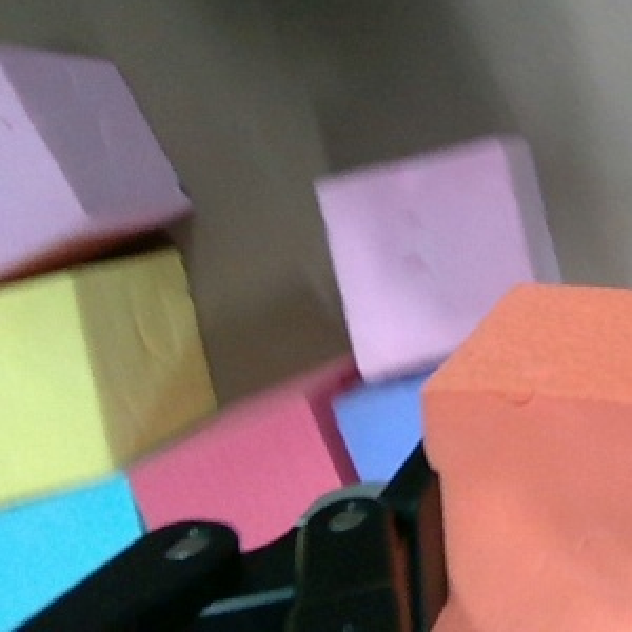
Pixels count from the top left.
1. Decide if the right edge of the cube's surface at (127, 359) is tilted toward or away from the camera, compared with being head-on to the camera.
Away from the camera
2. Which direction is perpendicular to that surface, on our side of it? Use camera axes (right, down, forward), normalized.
[0.88, -0.21, -0.43]
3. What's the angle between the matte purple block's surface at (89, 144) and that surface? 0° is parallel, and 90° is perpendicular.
15 degrees
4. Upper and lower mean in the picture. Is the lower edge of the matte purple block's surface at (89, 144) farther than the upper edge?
Nope
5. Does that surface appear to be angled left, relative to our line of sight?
Nope
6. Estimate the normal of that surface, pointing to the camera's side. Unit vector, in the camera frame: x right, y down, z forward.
[0.78, -0.46, -0.43]
